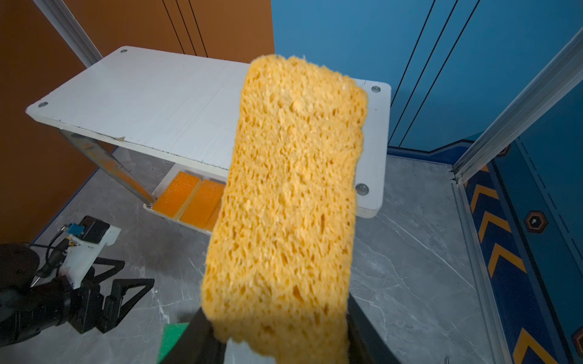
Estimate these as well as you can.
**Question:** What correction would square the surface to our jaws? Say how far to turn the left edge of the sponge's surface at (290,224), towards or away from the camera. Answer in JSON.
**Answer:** {"turn": "towards", "degrees": 1}

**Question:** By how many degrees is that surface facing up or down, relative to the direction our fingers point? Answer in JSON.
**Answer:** {"direction": "up", "degrees": 40}

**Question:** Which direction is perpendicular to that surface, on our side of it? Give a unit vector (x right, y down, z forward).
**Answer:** [0.02, -0.21, -0.98]

